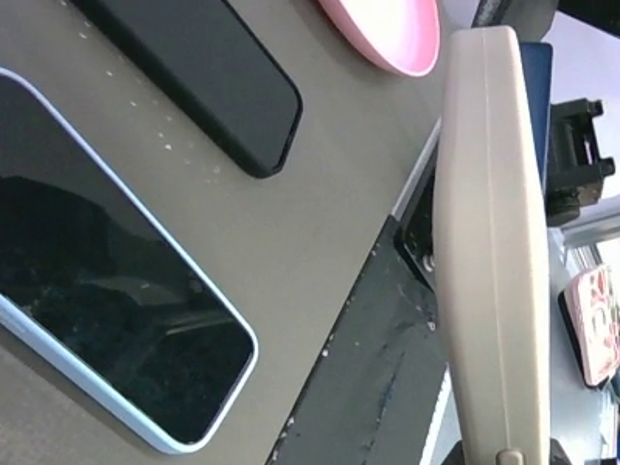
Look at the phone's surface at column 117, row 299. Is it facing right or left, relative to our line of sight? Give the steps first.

Normal (right, down, forward): [0.76, -0.27, -0.59]
Result: Right

